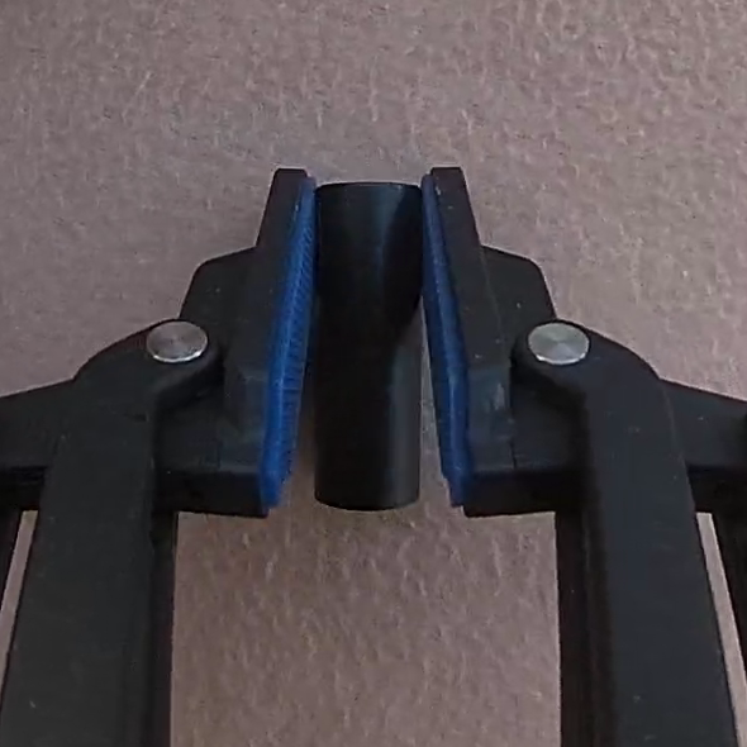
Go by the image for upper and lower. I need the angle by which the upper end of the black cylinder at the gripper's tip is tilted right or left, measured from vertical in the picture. 1 degree left
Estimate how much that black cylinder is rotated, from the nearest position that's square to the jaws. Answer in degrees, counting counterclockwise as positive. 1
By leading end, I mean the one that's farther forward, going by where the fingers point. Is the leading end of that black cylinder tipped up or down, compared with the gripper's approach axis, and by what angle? 56 degrees up
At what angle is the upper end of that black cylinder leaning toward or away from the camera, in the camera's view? 8 degrees toward
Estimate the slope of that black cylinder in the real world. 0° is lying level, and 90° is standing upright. 1 degree
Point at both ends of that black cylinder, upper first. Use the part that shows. <363, 183> and <368, 510>
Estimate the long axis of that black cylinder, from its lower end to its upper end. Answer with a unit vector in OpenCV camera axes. (-0.01, -0.99, -0.16)
